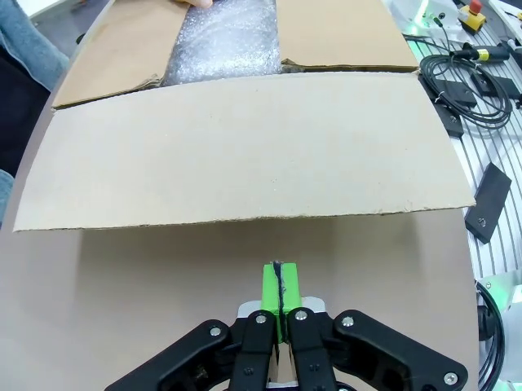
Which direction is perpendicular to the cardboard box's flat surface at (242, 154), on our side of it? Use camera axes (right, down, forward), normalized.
[-0.07, -0.51, -0.86]
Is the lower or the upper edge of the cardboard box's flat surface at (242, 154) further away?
upper
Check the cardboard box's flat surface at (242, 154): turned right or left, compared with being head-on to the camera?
left
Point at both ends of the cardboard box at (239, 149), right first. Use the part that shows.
(474, 138) and (7, 187)
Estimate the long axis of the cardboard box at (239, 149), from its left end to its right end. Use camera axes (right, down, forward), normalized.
[1.00, -0.09, -0.03]
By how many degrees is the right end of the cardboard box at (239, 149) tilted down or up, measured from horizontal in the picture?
6° up
